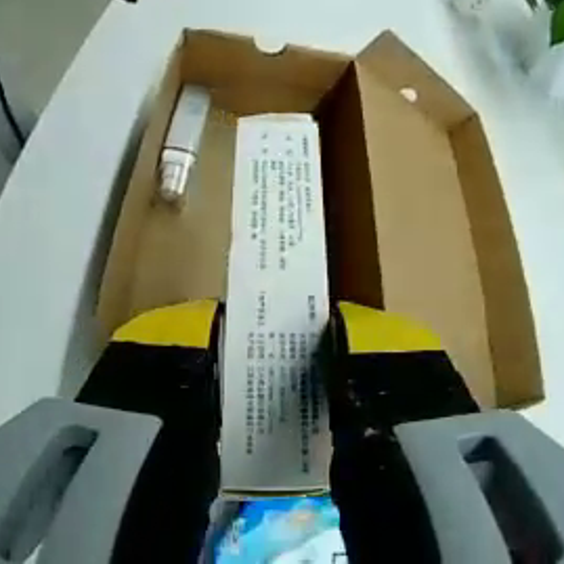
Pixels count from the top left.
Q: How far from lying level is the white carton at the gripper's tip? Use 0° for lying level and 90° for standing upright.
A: 4 degrees
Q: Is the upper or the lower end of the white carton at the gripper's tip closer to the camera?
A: Lower
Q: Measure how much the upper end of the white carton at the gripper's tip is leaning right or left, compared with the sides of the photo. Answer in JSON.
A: {"direction": "right", "degrees": 1}
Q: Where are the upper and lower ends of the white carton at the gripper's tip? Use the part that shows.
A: x=276, y=113 and x=270, y=497
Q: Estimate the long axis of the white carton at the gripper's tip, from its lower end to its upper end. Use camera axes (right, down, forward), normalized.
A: x=0.01, y=-0.95, z=0.32
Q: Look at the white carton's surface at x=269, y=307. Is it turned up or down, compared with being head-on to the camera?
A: Up
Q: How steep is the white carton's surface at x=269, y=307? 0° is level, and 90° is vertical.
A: 8 degrees
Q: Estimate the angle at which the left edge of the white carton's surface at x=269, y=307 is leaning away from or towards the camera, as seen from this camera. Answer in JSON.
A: {"direction": "towards", "degrees": 4}
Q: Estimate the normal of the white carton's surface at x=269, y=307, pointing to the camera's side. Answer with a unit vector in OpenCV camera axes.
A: x=0.09, y=-0.31, z=-0.95
